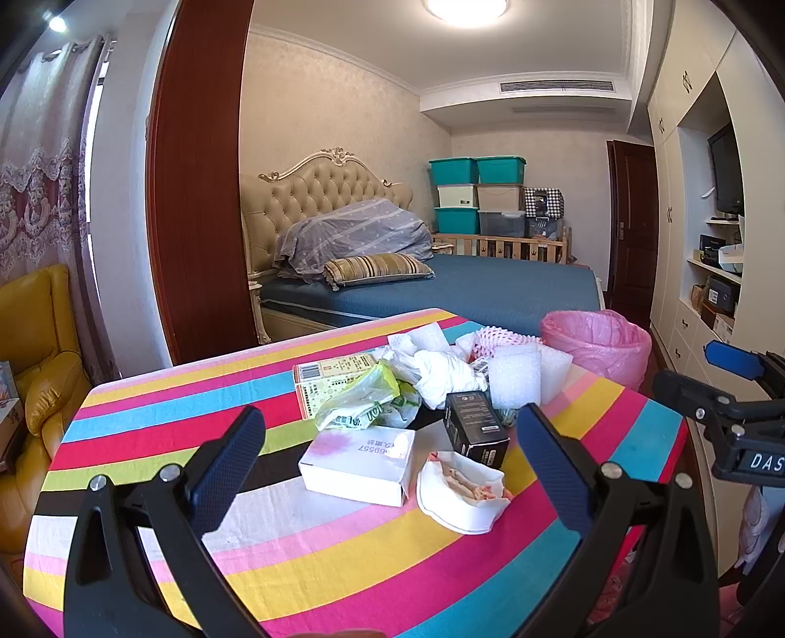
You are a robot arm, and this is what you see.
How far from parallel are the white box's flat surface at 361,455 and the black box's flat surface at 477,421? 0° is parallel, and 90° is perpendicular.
2°
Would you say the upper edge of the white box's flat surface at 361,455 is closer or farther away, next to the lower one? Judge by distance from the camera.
farther away
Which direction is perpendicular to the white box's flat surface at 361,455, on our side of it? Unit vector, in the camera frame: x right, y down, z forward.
[-0.04, -0.92, -0.38]
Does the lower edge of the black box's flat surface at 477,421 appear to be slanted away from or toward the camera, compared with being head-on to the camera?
toward
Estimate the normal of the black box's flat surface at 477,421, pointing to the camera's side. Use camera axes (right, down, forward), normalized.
[-0.04, -0.94, -0.35]
